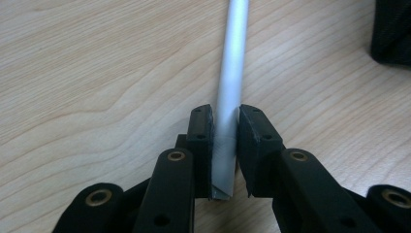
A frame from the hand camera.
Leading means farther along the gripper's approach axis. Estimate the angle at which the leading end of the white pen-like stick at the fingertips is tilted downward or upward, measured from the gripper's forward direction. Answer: 56 degrees upward.
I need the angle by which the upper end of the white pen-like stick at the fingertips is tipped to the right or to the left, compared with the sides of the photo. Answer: 6 degrees to the right.
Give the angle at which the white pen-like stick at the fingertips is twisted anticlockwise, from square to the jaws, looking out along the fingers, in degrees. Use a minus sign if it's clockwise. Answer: -9
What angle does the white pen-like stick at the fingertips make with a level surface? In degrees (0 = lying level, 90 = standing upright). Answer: 4 degrees.
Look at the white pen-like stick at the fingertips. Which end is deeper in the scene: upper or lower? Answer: The upper end.
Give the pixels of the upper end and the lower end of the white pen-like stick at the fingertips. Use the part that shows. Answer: (239, 0) and (219, 198)
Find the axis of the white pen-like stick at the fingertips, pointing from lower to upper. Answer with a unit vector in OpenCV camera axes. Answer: (0.13, -0.95, 0.29)
